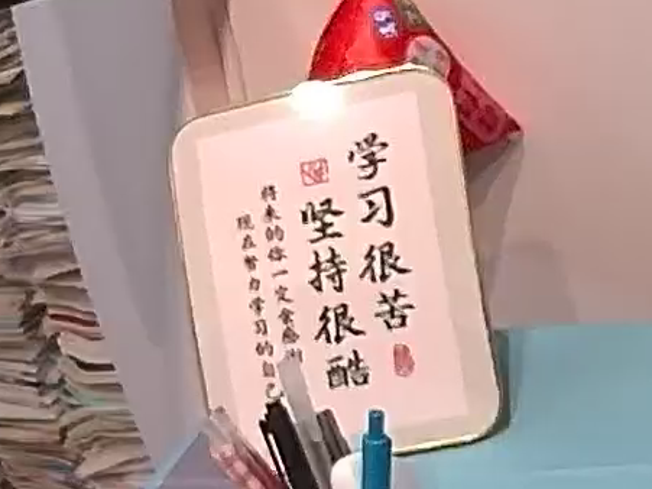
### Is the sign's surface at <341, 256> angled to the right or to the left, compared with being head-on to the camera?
to the left

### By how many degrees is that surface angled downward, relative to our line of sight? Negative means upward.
-4

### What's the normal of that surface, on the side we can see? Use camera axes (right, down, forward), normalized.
[-0.21, -0.08, -0.97]

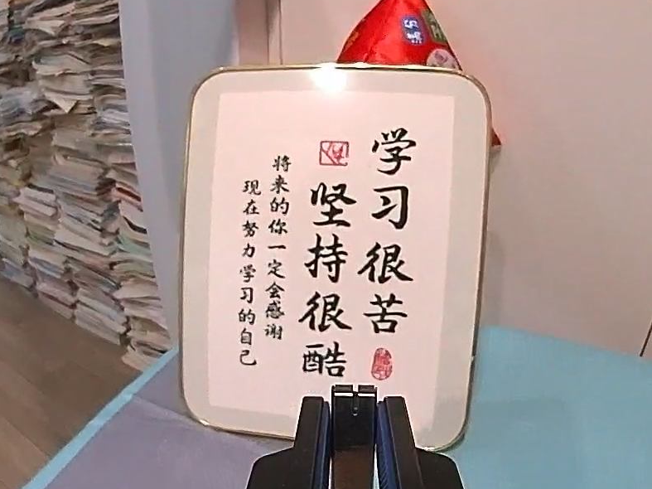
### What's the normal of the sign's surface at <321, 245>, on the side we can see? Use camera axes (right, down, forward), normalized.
[-0.16, 0.03, -0.99]

